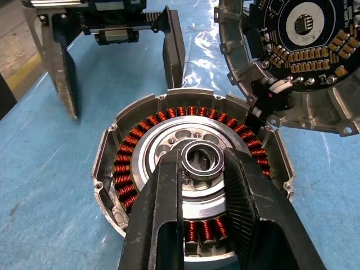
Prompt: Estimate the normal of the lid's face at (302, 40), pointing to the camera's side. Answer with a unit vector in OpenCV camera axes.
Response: [-0.78, 0.33, -0.53]

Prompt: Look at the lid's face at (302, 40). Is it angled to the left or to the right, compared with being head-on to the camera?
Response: left

